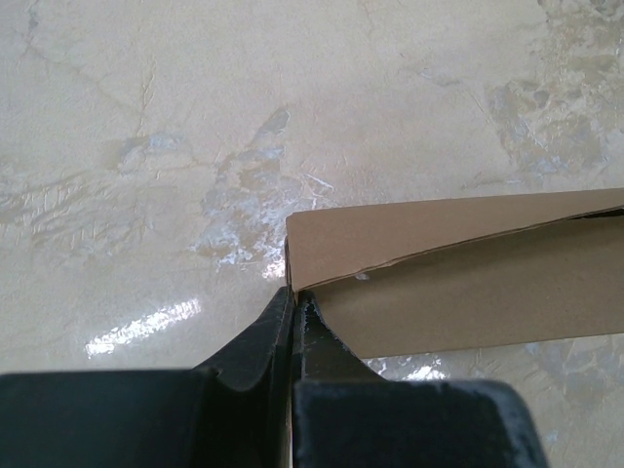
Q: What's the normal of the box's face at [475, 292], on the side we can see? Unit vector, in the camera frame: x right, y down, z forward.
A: (0.03, -0.26, -0.97)
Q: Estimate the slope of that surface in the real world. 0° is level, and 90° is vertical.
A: 3°
